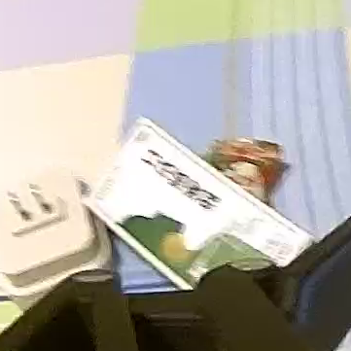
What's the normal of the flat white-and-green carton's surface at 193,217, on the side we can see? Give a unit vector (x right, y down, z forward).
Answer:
[-0.41, -0.36, -0.84]
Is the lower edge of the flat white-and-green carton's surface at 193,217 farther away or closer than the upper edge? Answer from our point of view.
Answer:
Closer.
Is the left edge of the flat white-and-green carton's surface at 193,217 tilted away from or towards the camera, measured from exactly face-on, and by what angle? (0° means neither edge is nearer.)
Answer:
25 degrees away.
